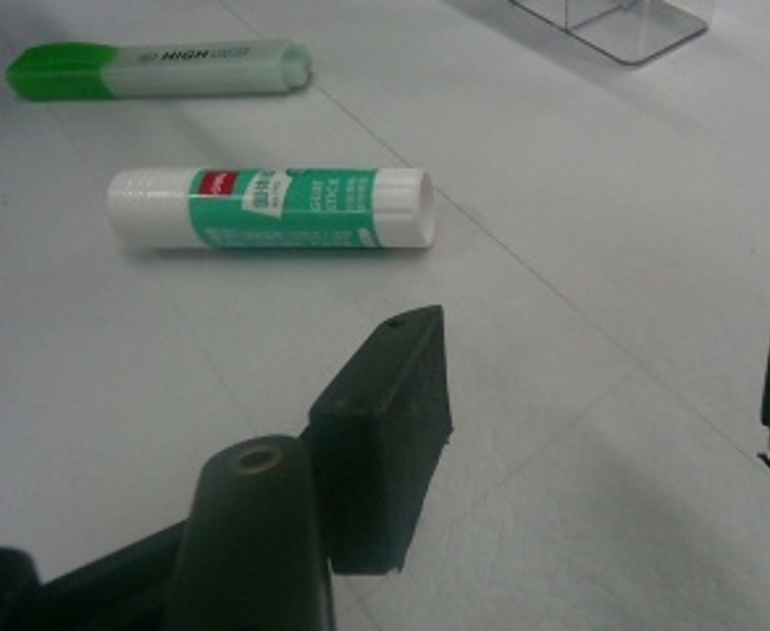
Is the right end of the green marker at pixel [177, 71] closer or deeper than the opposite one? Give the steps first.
Ends: right [312, 69]; left [3, 70]
Axis, left to right (right, down, forward): x=0.96, y=-0.01, z=-0.28
Result: Closer

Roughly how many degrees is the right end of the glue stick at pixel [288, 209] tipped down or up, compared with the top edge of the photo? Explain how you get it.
Ends: right [434, 212]; left [109, 206]
Result: 1° down

